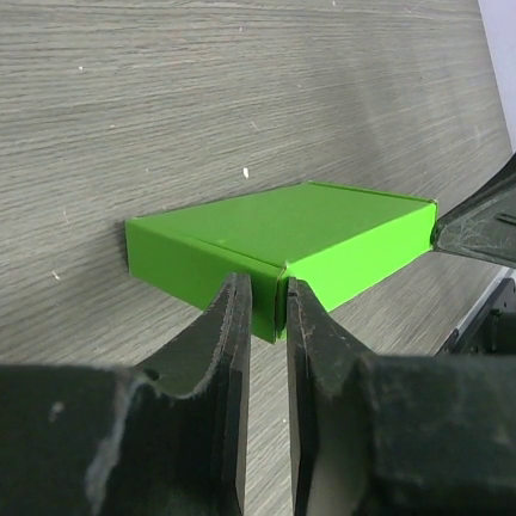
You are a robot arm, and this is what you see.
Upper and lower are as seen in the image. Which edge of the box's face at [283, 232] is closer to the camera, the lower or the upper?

lower

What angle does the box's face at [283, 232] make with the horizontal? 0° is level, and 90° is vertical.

70 deg

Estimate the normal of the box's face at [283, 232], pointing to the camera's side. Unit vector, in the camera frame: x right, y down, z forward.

x=0.01, y=-0.94, z=-0.35

